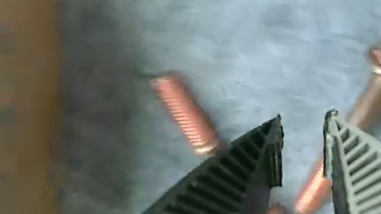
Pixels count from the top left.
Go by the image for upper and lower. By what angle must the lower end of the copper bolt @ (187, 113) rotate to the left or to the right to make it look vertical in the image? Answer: Turn it left by 34 degrees.
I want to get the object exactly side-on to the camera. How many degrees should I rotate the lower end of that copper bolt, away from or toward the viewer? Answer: Turn it toward the viewer by 2 degrees.
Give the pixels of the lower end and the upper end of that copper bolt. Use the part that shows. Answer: (213, 153) and (160, 74)
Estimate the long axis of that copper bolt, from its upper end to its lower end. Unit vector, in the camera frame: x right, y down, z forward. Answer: x=0.55, y=0.83, z=0.03
